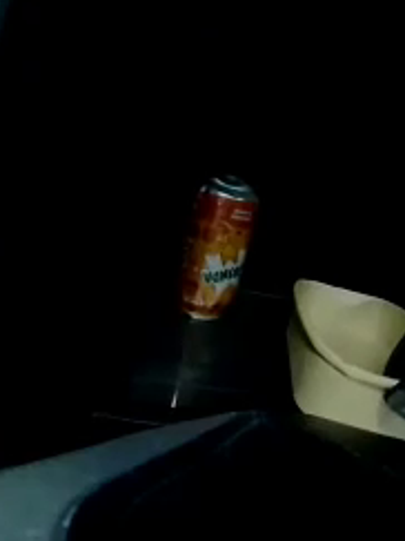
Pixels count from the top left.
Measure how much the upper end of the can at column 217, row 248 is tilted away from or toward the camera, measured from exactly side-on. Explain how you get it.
Ends: upper column 232, row 176; lower column 203, row 319
Axis, lower to upper (right, down, forward): [0.17, -0.94, -0.30]
Result: 14 deg toward the camera

